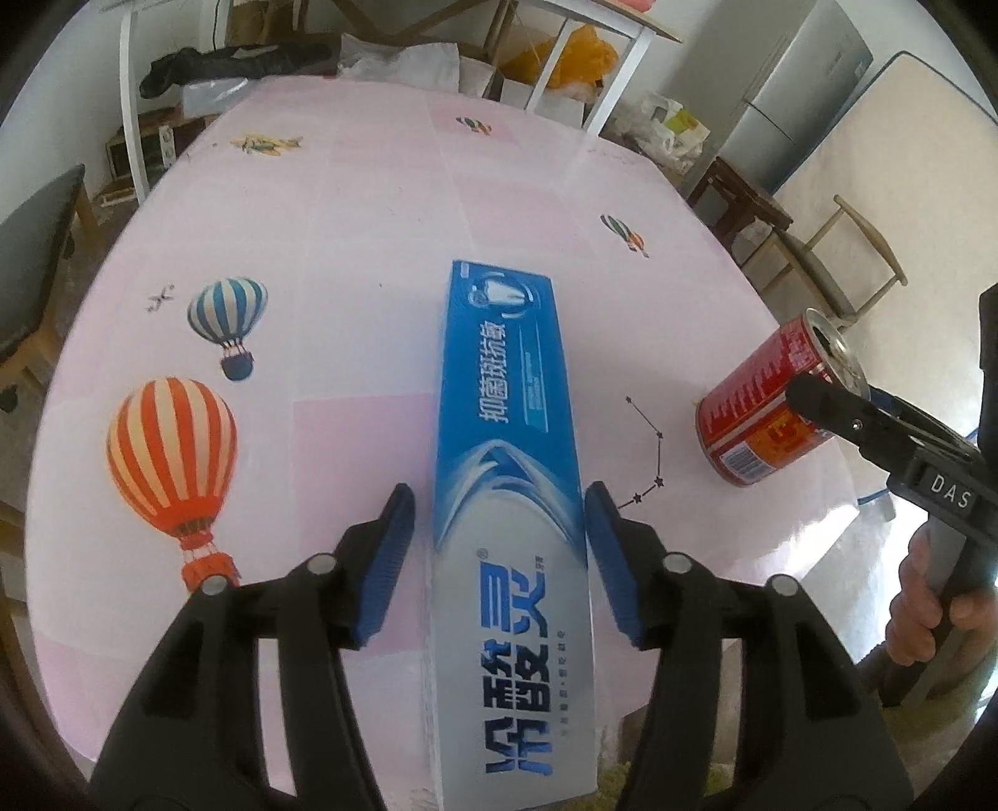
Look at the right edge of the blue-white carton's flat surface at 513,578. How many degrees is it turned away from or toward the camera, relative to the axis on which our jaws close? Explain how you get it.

Normal (right, down, forward): (0.23, -0.55, -0.80)
Line between the fingertips: (1.00, 0.01, 0.01)
Result: 13 degrees away

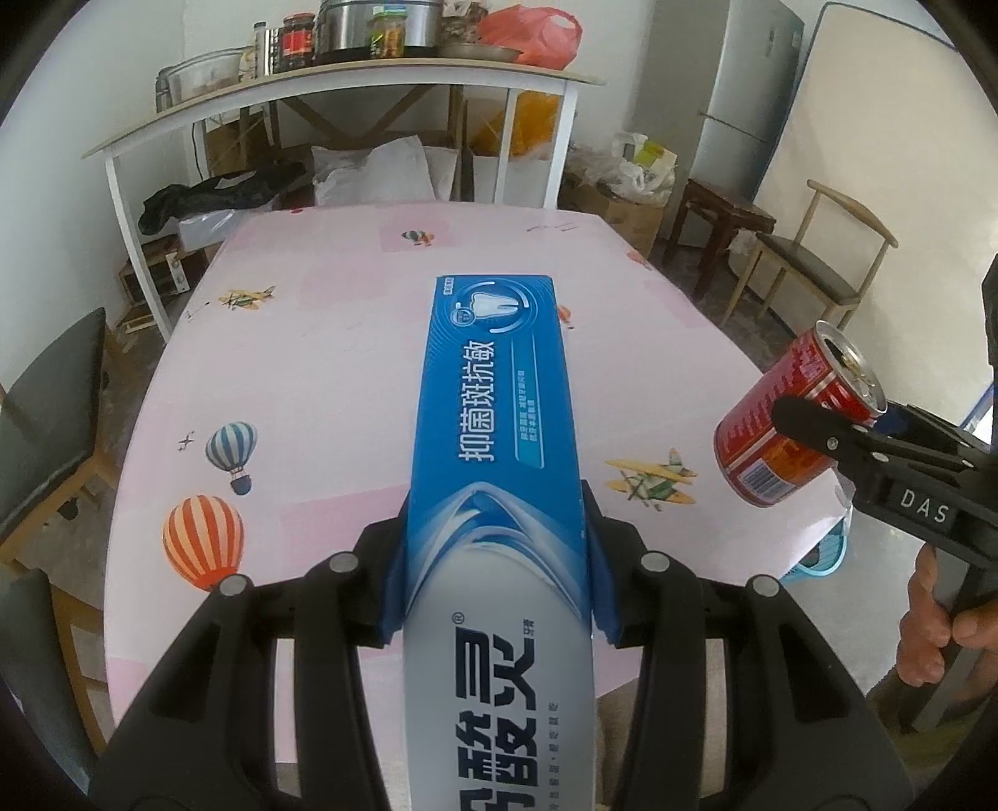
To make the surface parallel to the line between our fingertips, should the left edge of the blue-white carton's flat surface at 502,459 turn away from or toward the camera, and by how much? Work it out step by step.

Normal (right, down, forward): (0.02, -0.53, -0.85)
Line between the fingertips: (1.00, 0.01, 0.01)
Result: turn it 1 degree away from the camera

